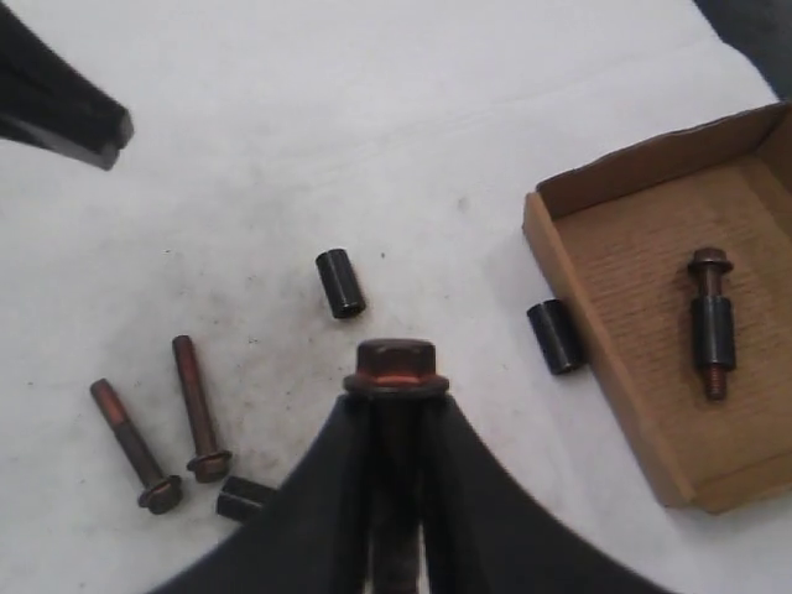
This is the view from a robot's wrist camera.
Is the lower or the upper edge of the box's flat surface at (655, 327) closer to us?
The lower edge
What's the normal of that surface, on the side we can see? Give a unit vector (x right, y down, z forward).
x=-0.06, y=-0.35, z=-0.94
